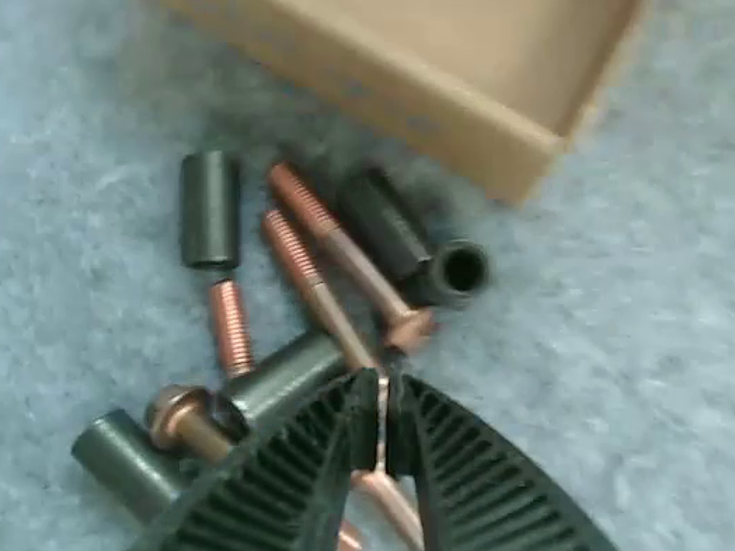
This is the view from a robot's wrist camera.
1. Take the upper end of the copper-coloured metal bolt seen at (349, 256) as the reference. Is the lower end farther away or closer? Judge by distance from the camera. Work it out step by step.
Ends: lower (423, 342); upper (272, 167)
Axis, upper to lower (right, down, forward): [0.63, 0.73, -0.26]
Result: closer
